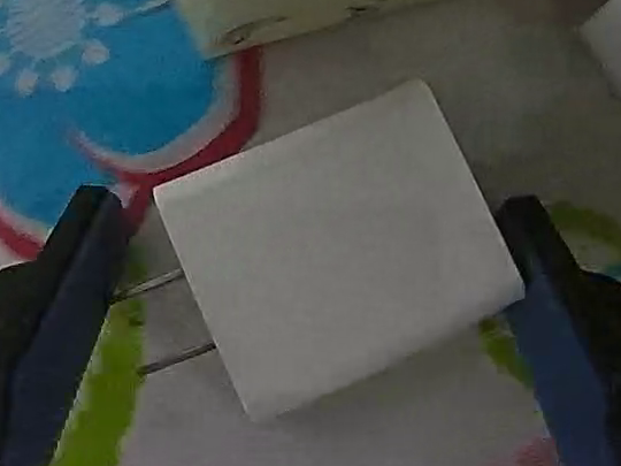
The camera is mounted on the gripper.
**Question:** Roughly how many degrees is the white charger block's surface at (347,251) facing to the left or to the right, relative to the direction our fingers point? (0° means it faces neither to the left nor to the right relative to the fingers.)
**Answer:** 1° left.

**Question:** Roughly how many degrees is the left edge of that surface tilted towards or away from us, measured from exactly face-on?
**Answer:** 3° towards.

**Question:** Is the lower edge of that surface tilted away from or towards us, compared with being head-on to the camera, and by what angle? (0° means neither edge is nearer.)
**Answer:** 1° towards.

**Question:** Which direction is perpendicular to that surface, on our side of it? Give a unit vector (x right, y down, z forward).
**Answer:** (0.01, -0.04, -1.00)

